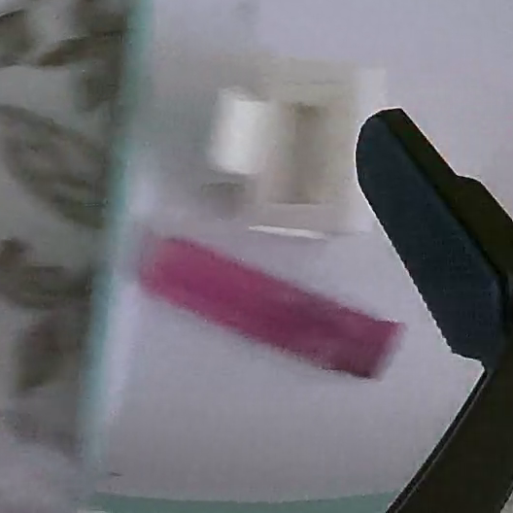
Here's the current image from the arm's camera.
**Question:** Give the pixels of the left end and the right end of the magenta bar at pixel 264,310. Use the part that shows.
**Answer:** 142,250 and 390,359

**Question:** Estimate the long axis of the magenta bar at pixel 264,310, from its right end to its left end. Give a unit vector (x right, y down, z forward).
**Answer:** x=-0.89, y=-0.45, z=-0.02

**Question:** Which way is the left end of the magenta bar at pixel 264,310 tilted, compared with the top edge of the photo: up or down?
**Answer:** up

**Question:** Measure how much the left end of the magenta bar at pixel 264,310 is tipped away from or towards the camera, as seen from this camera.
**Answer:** towards by 4°

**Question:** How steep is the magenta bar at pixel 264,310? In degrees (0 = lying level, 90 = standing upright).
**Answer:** 6°

